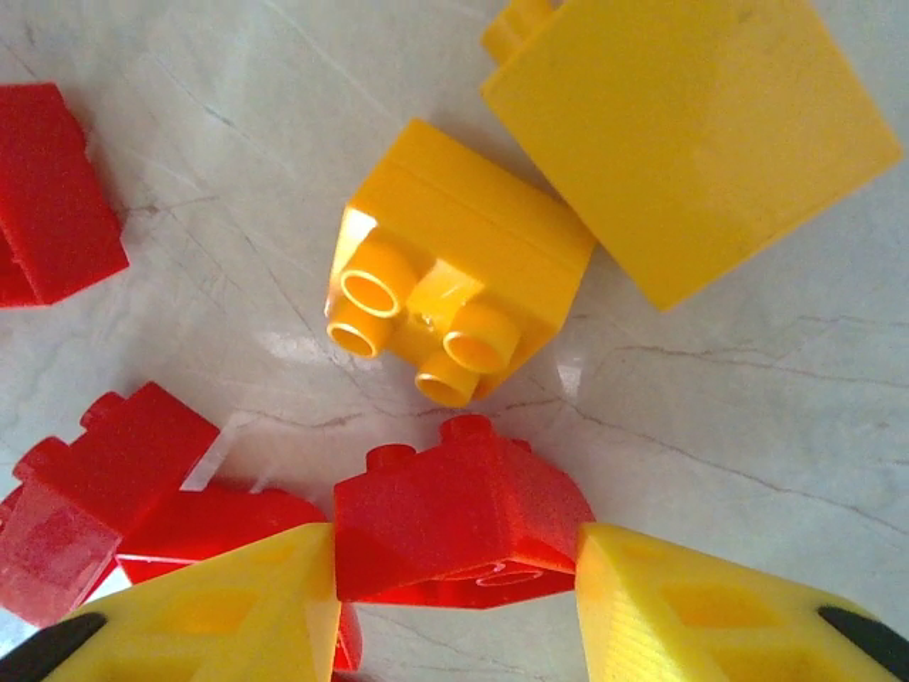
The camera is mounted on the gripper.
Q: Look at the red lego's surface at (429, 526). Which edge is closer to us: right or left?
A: Right.
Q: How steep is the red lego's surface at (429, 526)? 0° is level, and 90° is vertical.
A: 61°.
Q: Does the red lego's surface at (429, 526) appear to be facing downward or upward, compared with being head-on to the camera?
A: Up.
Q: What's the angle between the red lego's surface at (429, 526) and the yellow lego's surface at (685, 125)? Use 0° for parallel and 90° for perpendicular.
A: 60°.
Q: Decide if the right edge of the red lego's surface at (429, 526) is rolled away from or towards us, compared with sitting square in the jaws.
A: Towards.
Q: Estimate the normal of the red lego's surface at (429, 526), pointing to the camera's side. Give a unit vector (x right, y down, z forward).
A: x=-0.35, y=-0.53, z=-0.77
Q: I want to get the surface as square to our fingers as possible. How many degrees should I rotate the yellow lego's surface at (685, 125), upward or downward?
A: Turn it up by 1°.
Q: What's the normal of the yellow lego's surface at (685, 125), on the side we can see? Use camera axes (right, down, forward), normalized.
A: x=-0.19, y=0.45, z=-0.88
